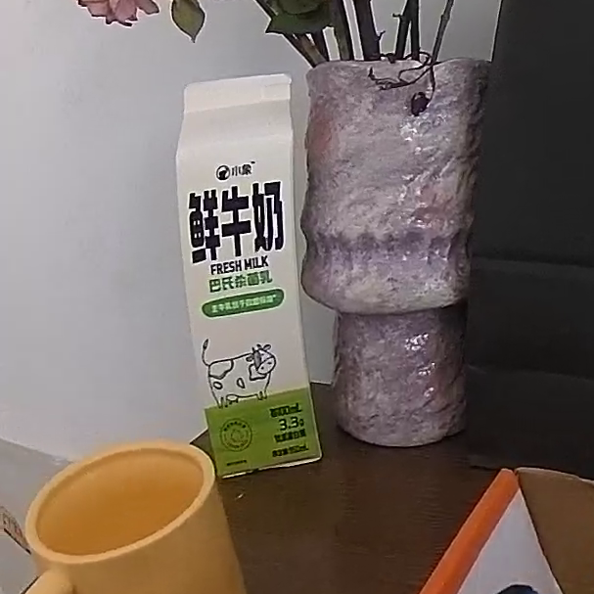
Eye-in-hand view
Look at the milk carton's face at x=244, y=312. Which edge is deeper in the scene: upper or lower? the lower edge
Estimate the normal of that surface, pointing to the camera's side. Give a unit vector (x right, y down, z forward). [0.05, 0.23, -0.97]
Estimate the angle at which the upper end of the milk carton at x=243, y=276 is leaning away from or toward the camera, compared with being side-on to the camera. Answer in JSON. {"direction": "toward", "degrees": 11}
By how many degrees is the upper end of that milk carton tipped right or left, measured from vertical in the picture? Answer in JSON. {"direction": "left", "degrees": 5}
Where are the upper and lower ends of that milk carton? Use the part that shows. x=238, y=78 and x=272, y=472
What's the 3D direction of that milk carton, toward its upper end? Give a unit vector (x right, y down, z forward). [-0.12, -0.97, -0.21]
